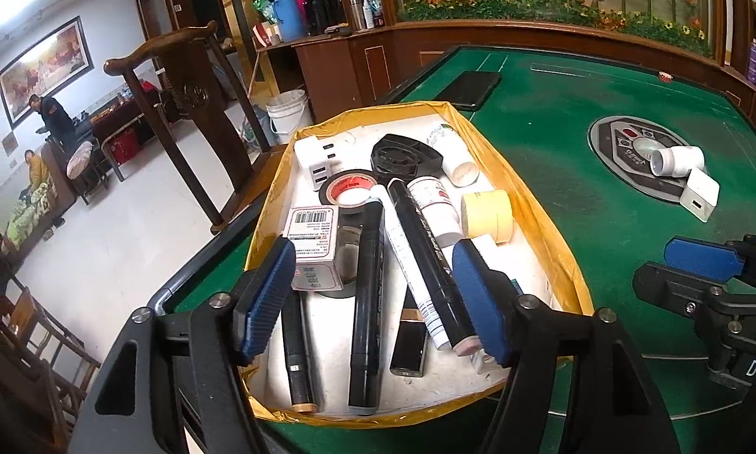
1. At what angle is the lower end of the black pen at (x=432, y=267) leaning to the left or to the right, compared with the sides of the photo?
23° right.
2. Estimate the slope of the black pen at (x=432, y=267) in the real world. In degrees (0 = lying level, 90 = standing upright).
5°.
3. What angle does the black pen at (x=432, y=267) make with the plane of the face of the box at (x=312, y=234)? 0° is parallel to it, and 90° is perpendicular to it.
8°.
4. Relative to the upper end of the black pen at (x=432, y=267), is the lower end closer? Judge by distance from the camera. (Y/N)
Y
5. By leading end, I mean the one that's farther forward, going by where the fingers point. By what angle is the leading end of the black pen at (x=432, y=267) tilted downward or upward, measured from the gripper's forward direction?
13° up.
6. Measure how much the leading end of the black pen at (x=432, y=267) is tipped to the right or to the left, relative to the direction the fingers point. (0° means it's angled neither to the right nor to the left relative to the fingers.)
9° left.
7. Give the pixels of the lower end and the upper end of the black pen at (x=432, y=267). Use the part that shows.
(x=469, y=354) and (x=393, y=178)
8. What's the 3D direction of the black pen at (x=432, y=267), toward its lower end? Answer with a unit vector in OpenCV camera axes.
[0.18, 0.64, -0.75]
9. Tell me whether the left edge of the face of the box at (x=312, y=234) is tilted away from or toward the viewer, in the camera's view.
Away.
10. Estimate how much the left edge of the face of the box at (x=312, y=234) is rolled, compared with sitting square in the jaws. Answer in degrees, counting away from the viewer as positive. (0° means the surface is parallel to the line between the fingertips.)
6
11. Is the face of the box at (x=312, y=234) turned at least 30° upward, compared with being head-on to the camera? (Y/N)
Y
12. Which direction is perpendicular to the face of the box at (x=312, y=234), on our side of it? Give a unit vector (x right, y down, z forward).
[-0.08, -0.64, -0.76]
